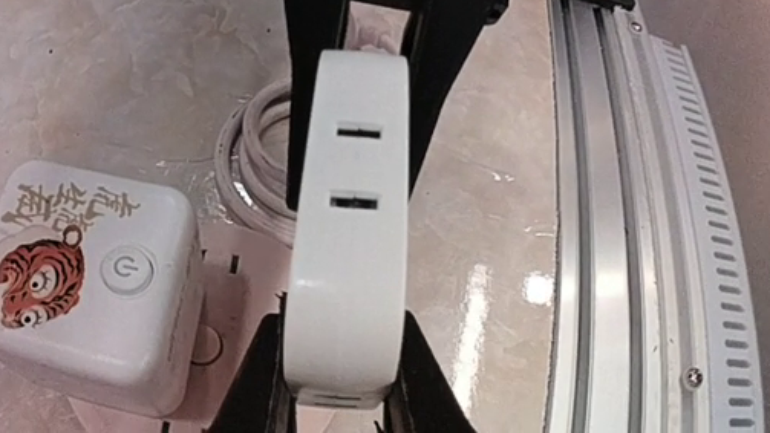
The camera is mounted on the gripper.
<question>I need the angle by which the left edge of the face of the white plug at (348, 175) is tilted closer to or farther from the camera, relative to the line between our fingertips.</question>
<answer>closer to the camera by 3 degrees</answer>
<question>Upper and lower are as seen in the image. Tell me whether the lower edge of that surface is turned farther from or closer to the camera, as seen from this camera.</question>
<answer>closer to the camera</answer>
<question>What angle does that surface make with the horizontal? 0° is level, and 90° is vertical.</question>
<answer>8 degrees</answer>
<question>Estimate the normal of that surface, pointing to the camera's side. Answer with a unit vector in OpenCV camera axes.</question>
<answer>x=0.11, y=-0.42, z=-0.90</answer>
